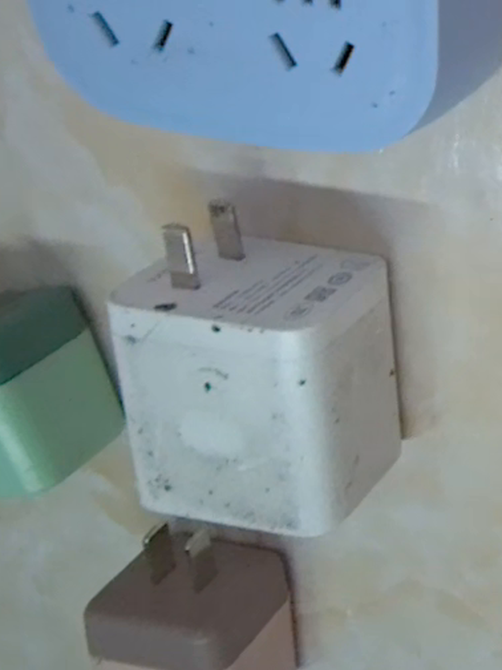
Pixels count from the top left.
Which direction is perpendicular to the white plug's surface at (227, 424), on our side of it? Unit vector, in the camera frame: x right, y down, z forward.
x=-0.62, y=0.51, z=-0.60
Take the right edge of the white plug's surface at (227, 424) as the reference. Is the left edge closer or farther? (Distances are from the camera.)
Farther
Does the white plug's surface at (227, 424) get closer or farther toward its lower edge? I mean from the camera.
Farther
